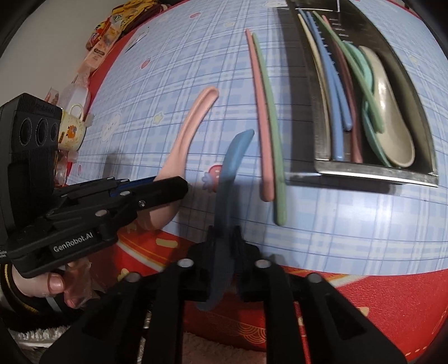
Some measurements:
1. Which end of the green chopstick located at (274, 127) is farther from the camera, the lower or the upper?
The upper end
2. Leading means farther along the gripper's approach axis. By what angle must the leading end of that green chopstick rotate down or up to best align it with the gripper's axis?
Turn it 66 deg down
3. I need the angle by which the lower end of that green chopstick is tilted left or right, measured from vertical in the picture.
8 deg right
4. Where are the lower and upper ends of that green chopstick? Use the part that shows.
(281, 225) and (253, 32)
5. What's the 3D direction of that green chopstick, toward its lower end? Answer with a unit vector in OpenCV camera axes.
x=0.01, y=0.98, z=-0.18
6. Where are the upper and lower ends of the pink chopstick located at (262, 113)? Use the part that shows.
(247, 28) and (269, 201)
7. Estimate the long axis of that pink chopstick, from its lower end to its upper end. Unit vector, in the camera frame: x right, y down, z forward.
x=0.00, y=-0.98, z=0.18
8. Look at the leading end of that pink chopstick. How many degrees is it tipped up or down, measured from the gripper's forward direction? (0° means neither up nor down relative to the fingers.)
66 deg up
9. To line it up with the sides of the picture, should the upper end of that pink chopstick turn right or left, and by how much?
Turn it 7 deg right
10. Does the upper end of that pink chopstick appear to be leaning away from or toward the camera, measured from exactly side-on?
Away from the camera
